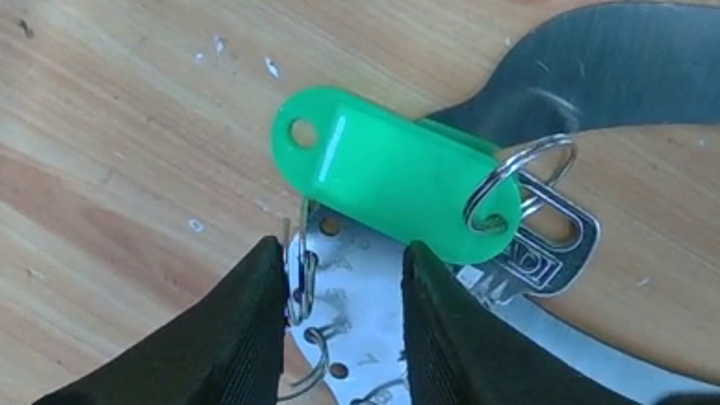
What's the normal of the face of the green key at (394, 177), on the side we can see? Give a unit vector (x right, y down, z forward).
[-0.26, 0.35, -0.90]
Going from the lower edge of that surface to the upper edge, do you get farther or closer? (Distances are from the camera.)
Closer
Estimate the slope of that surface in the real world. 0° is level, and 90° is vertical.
6°
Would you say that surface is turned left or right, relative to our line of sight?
Left
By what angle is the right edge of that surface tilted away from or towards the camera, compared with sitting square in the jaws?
Towards by 15°
